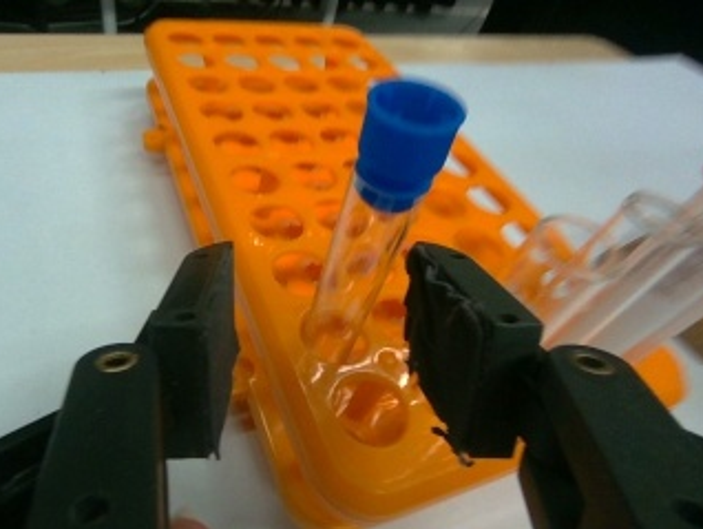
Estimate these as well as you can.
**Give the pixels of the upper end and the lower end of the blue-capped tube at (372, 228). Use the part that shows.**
(428, 85) and (319, 360)

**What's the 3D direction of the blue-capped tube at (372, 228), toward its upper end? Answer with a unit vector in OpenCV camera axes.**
x=0.23, y=-0.62, z=-0.75

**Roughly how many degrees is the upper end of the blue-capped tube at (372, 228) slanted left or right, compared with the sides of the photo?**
Right by 22 degrees.

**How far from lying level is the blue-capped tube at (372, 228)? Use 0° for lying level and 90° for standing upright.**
85 degrees.

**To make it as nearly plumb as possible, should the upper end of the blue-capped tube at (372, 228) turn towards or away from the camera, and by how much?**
Turn it away from the camera by 5 degrees.

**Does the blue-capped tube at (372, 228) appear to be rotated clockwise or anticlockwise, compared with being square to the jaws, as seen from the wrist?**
Clockwise.

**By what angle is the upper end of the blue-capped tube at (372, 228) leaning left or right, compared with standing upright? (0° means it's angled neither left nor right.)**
Left by 1 degree.

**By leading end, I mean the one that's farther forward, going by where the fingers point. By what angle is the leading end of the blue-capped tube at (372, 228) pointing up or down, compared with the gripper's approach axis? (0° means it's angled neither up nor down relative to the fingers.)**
Down by 56 degrees.

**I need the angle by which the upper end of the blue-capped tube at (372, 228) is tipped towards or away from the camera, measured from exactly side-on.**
Towards the camera by 49 degrees.

